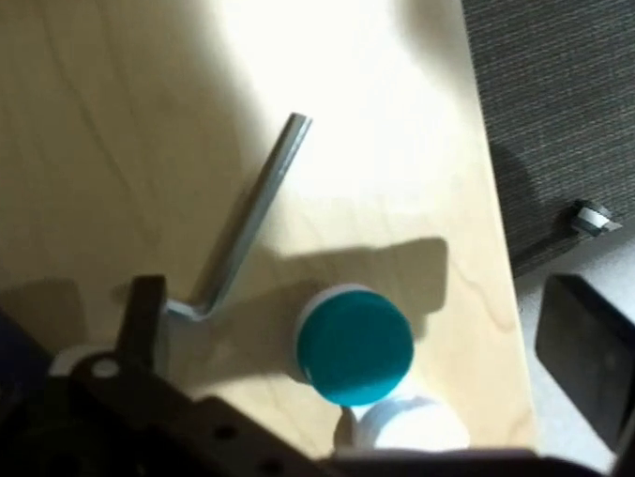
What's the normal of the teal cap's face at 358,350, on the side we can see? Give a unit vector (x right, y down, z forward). x=0.22, y=0.21, z=-0.95
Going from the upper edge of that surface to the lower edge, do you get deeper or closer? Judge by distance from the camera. Deeper
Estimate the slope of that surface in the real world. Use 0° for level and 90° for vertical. 8°
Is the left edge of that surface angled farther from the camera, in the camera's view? No
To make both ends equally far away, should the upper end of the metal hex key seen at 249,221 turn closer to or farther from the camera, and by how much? Turn it farther from the camera by 6°
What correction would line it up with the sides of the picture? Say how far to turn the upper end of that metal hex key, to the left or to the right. Turn it left by 27°
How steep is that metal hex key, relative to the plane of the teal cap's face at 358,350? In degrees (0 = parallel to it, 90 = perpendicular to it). 0°
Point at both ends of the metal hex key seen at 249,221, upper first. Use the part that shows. 303,115 and 196,326
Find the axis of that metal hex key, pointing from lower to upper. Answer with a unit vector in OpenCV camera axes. x=0.46, y=-0.88, z=-0.08
